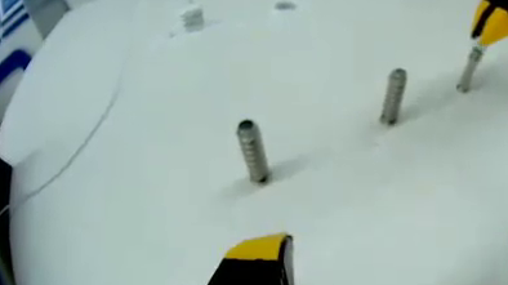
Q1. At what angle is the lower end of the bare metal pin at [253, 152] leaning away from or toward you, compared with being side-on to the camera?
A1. away by 48°

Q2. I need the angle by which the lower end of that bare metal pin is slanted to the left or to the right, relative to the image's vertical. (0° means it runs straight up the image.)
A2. right by 15°

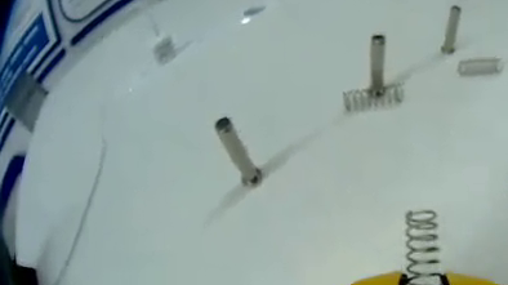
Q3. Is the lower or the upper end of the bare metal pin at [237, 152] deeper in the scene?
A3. lower

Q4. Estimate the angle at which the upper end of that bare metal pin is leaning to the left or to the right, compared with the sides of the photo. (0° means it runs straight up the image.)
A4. left by 30°

